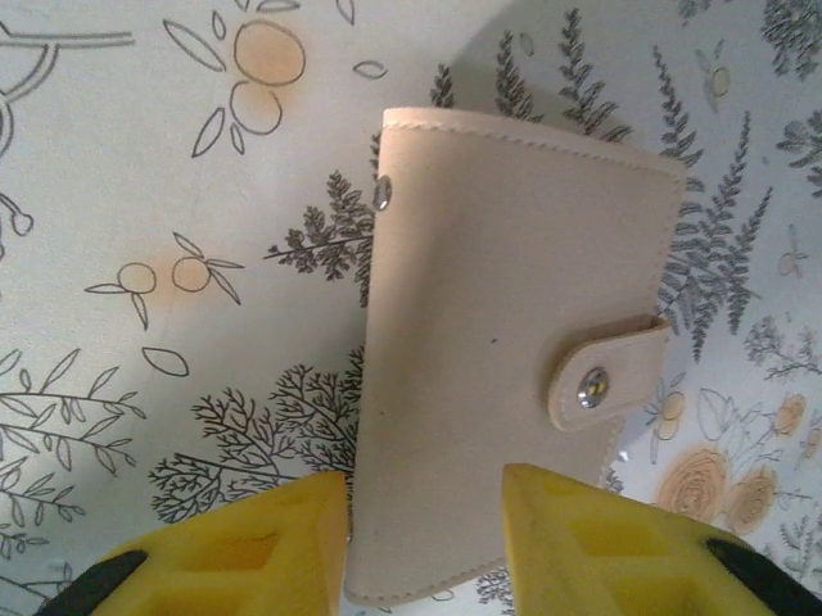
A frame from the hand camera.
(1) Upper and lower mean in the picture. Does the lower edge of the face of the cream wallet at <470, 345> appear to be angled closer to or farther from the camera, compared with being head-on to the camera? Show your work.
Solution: Normal (right, down, forward): x=0.37, y=0.29, z=-0.88
Result: farther
